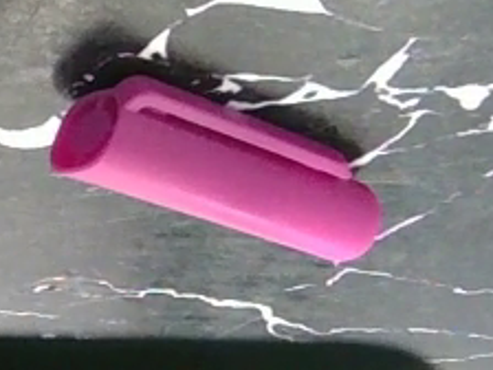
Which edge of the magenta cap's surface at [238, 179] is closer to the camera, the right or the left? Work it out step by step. Normal (right, down, forward): x=0.50, y=0.33, z=-0.80
Result: The left edge
